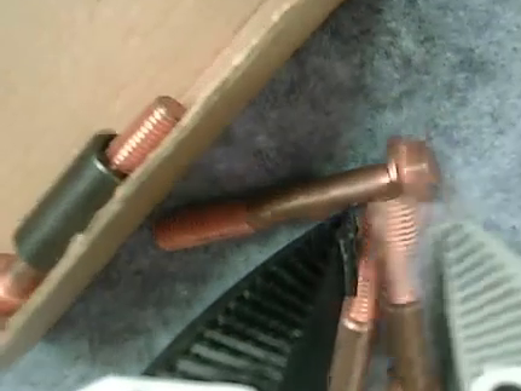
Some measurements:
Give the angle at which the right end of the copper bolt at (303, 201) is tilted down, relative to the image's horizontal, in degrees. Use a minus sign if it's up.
-15

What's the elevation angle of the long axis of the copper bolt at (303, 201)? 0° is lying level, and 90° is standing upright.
4°

